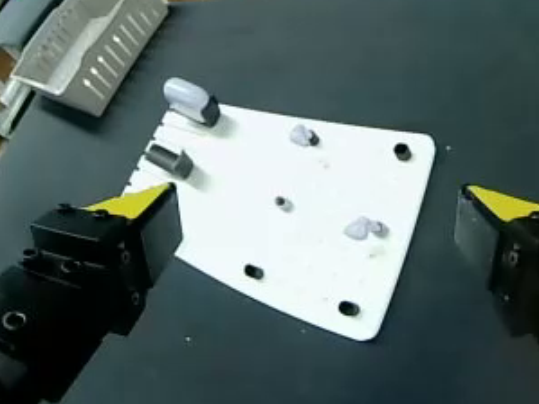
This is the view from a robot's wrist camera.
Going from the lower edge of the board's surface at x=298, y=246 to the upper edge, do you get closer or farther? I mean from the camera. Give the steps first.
Normal (right, down, forward): [-0.48, -0.33, -0.81]
Result: Farther.
